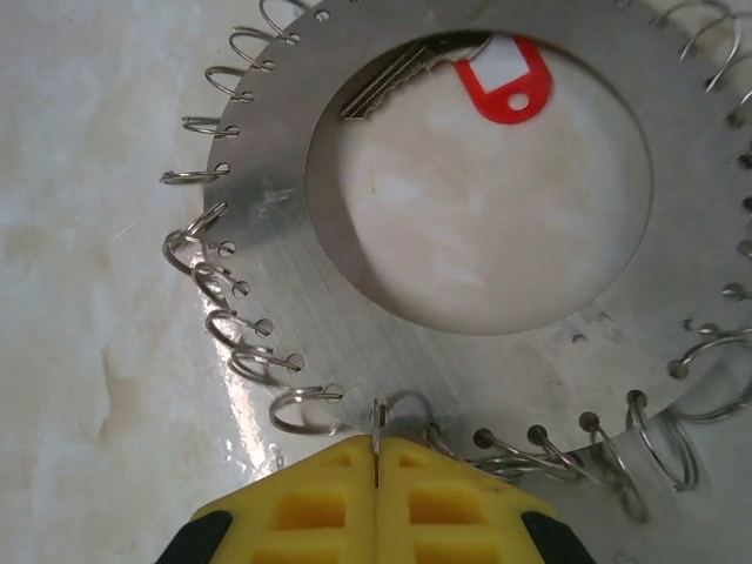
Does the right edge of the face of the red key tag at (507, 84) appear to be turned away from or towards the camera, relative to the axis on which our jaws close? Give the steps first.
Normal (right, down, forward): [-0.17, -0.21, -0.96]
Line between the fingertips: [1.00, 0.00, 0.00]
Result: towards the camera
